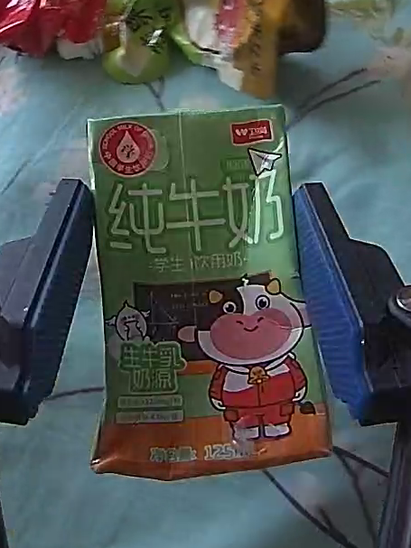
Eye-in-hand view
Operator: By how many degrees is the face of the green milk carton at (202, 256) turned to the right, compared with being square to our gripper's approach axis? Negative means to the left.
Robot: -5
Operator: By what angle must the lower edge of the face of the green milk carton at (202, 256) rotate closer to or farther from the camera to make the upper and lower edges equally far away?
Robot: turn it farther from the camera by 9 degrees
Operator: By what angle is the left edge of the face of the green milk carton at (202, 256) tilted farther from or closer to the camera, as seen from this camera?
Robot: farther from the camera by 2 degrees
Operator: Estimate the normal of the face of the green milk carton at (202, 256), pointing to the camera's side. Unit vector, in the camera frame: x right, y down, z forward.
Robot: [-0.03, -0.13, -0.99]
